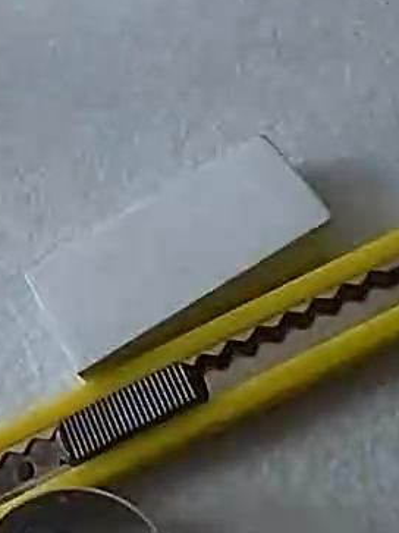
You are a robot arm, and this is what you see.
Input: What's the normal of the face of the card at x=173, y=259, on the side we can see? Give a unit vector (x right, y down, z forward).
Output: [-0.21, -0.51, -0.83]
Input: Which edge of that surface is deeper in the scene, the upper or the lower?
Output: the upper edge
